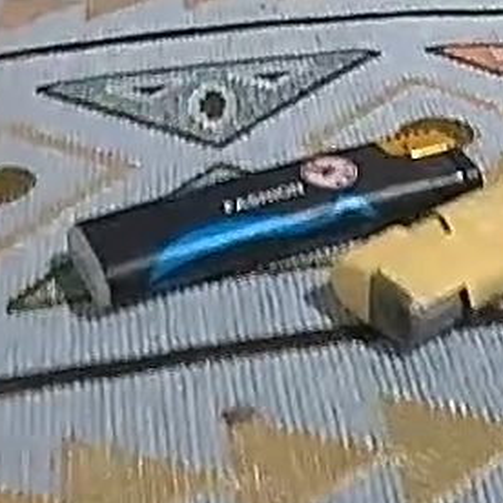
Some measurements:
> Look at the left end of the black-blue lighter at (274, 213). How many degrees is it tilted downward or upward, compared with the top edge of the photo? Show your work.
Ends: left (75, 277); right (476, 157)
Result: Downward by 17°.
